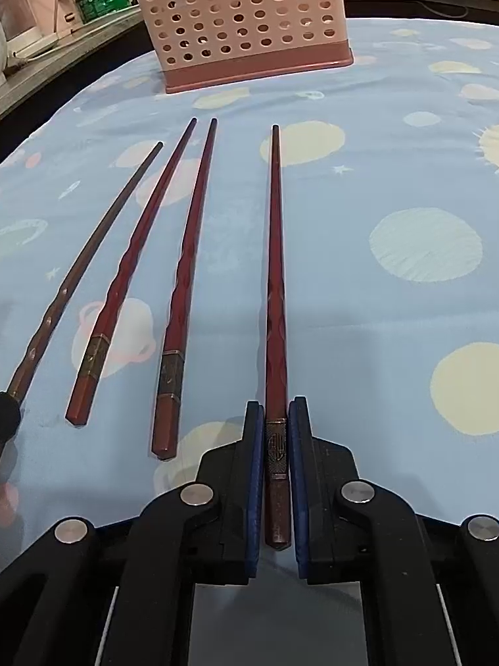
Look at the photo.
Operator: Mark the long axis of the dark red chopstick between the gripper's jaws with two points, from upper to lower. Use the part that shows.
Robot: [275, 126] and [277, 549]
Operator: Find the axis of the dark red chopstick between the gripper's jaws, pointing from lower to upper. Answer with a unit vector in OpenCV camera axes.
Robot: [0.04, -0.81, 0.59]
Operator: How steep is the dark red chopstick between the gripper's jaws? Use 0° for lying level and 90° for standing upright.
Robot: 1 degree
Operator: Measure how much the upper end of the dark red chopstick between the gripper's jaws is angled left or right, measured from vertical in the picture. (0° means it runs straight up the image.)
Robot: 0 degrees
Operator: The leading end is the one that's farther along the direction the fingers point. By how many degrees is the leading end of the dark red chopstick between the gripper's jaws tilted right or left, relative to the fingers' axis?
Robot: left by 1 degree
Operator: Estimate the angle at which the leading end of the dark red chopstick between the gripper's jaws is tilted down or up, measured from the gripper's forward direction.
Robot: up by 36 degrees
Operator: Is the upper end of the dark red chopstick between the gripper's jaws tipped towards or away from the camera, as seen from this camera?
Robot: away
